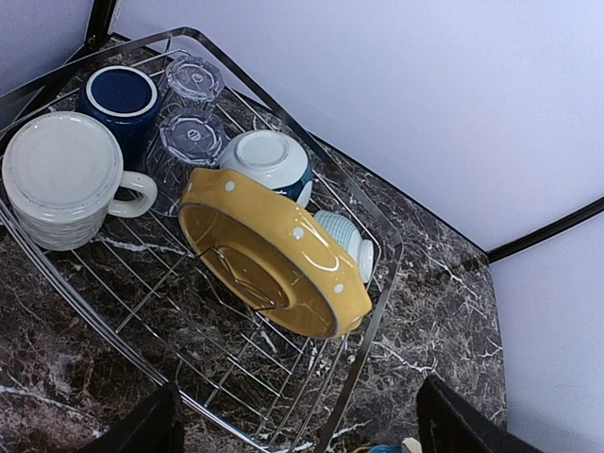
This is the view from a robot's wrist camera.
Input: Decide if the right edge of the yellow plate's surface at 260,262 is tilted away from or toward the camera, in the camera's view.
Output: Toward the camera.
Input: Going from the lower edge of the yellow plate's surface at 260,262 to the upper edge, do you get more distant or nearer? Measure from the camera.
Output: Nearer.
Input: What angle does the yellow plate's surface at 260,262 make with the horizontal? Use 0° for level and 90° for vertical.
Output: 80°.
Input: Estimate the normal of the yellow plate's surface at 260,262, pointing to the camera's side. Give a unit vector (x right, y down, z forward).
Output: x=-0.51, y=0.65, z=-0.56
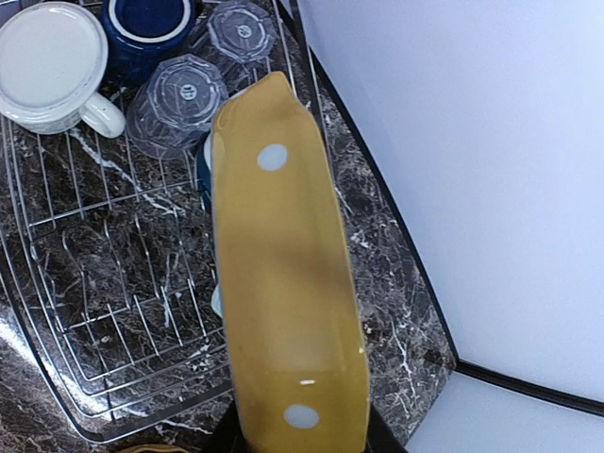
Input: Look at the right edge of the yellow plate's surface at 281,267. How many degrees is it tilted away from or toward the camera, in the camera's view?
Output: 17° toward the camera.
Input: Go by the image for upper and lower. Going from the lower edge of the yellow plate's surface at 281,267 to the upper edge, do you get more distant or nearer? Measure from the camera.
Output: More distant.
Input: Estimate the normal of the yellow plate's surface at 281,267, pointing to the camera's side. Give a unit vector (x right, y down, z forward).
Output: x=-0.23, y=-0.27, z=-0.93
